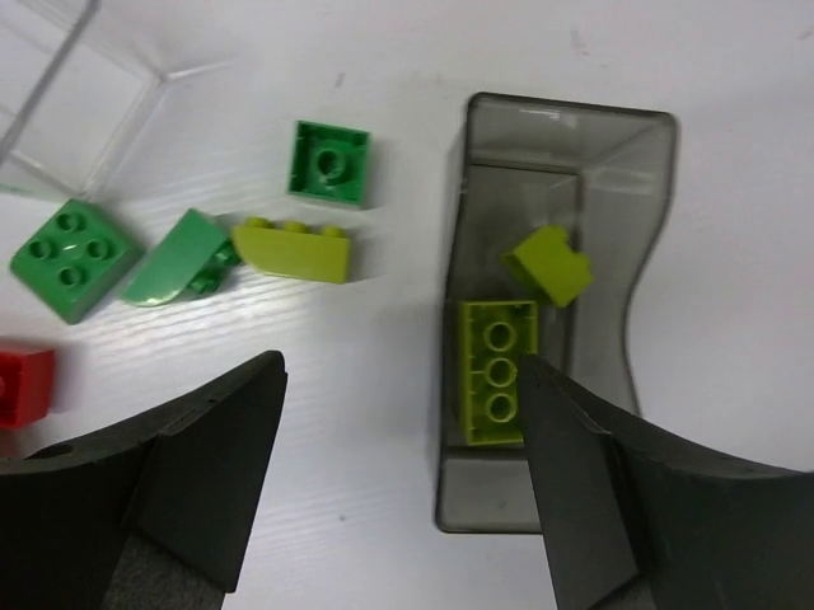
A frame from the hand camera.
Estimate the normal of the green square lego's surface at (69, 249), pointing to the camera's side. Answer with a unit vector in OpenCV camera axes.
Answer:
x=0.06, y=0.04, z=-1.00
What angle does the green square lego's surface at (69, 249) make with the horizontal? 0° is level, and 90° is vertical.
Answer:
1 degree
